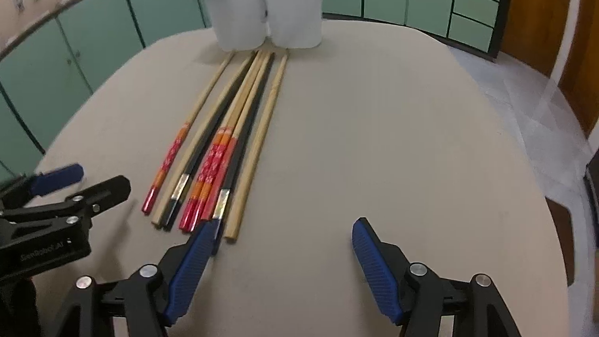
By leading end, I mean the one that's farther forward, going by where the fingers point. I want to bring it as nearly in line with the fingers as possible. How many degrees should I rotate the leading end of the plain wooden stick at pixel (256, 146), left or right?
Turn it left by 11 degrees.
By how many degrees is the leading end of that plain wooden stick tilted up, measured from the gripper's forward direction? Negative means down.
35
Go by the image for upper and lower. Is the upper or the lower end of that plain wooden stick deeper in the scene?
Upper.
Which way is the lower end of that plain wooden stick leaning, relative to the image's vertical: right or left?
Left.
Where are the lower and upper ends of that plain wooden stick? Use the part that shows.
(228, 241) and (288, 51)
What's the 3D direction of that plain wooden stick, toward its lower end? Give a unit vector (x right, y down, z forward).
[-0.12, 0.79, -0.61]
